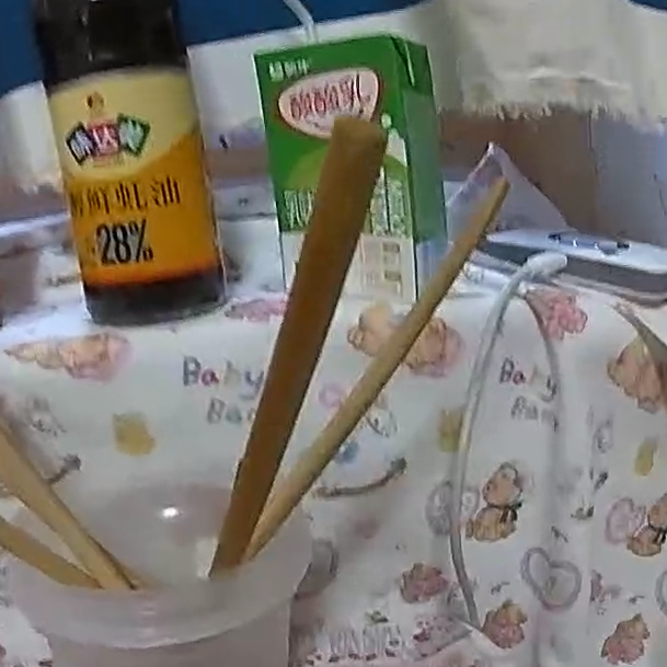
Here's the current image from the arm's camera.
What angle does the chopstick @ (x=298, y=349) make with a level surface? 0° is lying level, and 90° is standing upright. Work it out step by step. Ends: upper (x=364, y=119); lower (x=218, y=579)
Axis, lower to upper (right, down, forward): x=0.28, y=-0.74, z=-0.62
Up: x=-0.05, y=-0.97, z=-0.23
Result: 58 deg
